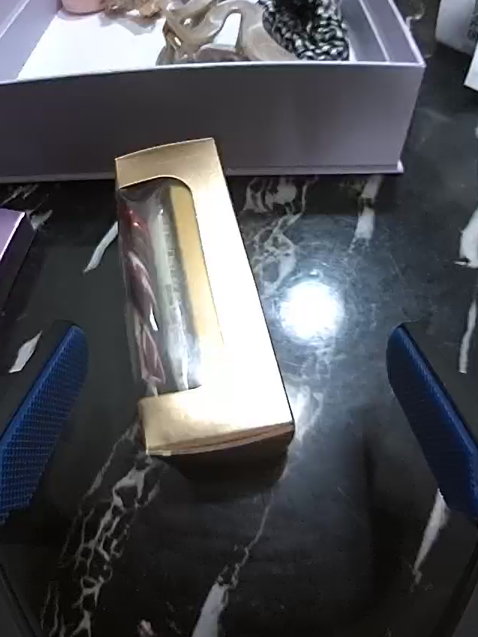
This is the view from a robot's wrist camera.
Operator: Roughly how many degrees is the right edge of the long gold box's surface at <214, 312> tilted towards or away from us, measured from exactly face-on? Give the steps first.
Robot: Normal (right, down, forward): [-0.07, -0.41, -0.91]
Result: 8° towards
